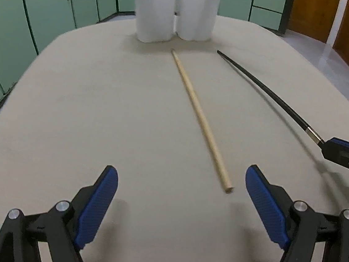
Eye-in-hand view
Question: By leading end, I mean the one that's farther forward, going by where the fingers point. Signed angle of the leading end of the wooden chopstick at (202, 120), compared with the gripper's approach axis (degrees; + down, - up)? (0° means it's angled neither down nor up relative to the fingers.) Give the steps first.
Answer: Ends: upper (173, 48); lower (229, 193)
Axis, lower to upper (right, down, forward): x=-0.19, y=-0.76, z=0.62
Fingers: x=0.03, y=-0.32, z=0.95
Result: -32

